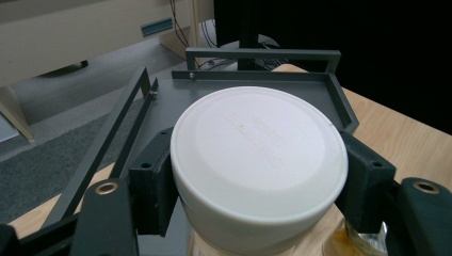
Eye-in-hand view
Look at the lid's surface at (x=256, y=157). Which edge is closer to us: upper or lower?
lower
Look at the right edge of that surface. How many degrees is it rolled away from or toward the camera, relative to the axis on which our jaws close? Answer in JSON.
{"direction": "away", "degrees": 3}
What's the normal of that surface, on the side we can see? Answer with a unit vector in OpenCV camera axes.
x=0.05, y=-0.70, z=-0.71
